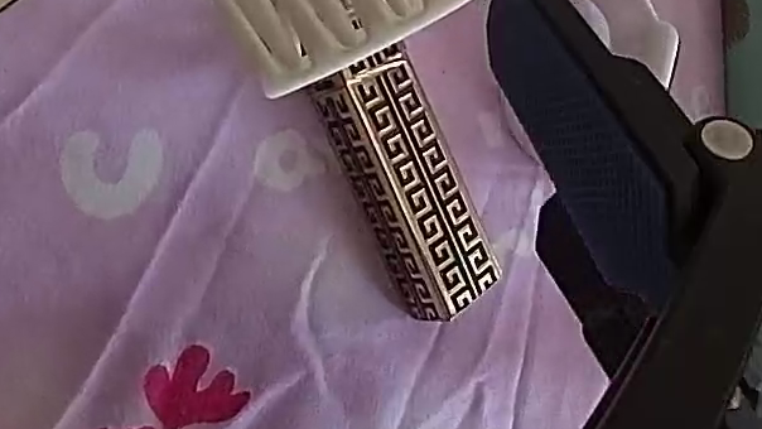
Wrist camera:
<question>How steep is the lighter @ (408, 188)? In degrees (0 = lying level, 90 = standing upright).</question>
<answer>1 deg</answer>
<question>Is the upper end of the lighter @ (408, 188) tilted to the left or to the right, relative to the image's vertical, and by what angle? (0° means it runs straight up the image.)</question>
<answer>24 deg to the left</answer>
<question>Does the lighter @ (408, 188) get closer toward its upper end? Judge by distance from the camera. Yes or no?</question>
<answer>Yes</answer>
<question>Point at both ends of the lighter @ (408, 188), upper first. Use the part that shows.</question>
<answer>(351, 61) and (463, 313)</answer>
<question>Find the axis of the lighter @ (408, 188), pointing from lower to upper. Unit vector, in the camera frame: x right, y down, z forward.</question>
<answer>(-0.40, -0.89, -0.23)</answer>
